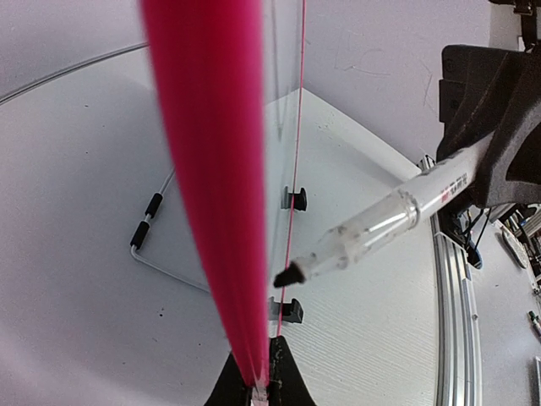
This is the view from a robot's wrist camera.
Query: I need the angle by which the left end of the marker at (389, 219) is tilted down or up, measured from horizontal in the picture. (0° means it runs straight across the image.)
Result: down by 34°
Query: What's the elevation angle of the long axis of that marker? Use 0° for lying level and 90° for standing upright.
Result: 22°
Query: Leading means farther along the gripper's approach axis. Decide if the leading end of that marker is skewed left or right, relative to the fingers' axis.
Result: right
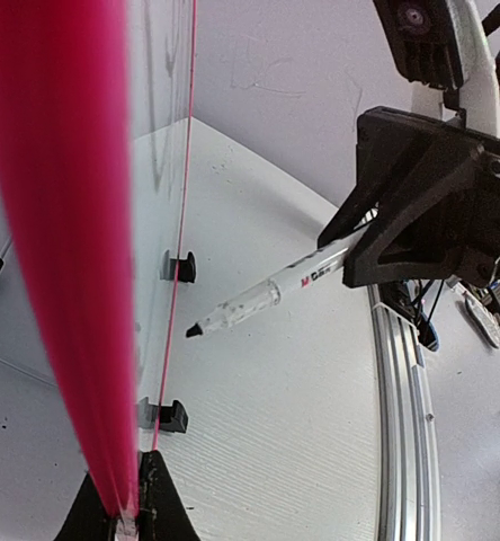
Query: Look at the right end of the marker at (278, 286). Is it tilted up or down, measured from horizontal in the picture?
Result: up
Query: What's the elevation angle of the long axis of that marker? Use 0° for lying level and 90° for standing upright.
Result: 26°
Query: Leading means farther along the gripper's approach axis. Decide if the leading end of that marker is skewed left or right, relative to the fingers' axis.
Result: right
